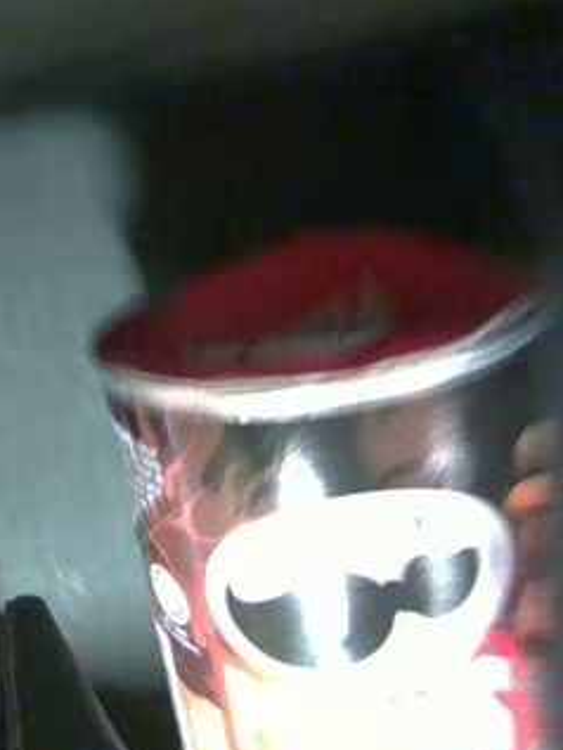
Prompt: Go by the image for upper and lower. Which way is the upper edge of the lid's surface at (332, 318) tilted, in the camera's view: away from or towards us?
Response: Away from us.

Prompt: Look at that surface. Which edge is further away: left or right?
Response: The left edge.

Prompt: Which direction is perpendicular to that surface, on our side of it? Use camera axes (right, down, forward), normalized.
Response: [-0.09, -0.88, -0.47]

